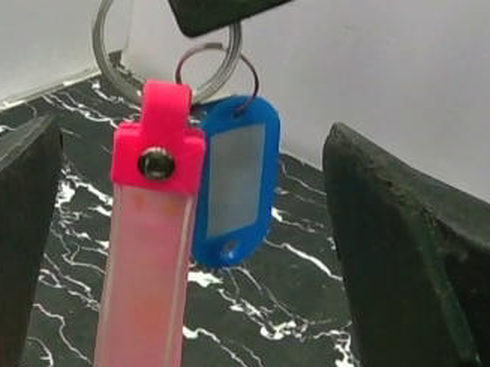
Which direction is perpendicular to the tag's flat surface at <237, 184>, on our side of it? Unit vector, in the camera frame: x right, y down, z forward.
x=0.58, y=0.34, z=-0.74

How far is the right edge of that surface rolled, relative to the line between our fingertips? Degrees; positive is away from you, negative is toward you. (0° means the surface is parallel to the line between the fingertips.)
32

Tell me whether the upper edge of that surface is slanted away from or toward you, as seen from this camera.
Toward

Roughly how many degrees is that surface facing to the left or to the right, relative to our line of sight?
38 deg right

